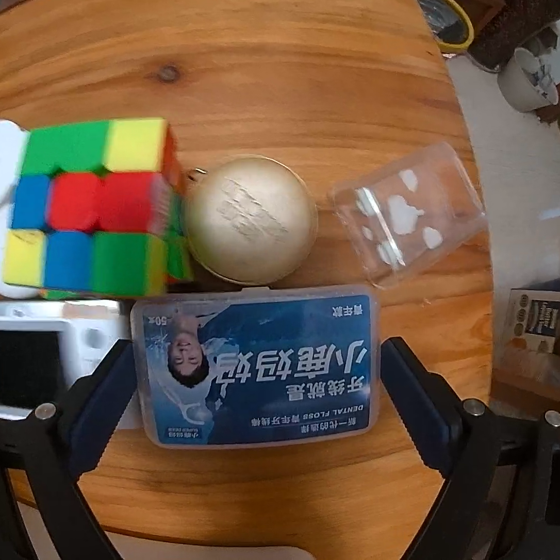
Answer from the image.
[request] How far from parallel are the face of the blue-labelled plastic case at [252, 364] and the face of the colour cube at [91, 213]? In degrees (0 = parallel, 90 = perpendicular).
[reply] 1°
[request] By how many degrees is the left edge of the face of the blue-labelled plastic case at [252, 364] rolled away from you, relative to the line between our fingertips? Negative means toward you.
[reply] -4
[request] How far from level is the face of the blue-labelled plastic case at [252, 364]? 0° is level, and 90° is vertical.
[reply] 1°
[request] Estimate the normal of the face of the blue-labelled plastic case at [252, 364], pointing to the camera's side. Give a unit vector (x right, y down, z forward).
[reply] (0.13, 0.00, -0.99)
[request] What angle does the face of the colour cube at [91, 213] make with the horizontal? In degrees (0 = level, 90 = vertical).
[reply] 1°
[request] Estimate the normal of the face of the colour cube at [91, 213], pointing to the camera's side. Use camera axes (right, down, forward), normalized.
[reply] (0.12, -0.01, -0.99)
